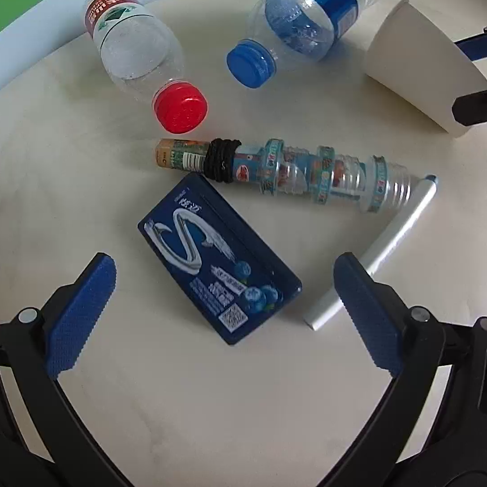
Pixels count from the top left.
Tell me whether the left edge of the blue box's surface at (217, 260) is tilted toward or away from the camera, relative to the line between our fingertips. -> away
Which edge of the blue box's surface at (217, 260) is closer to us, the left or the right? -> right
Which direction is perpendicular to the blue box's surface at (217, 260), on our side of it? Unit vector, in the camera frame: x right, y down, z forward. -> [-0.13, -0.12, -0.98]
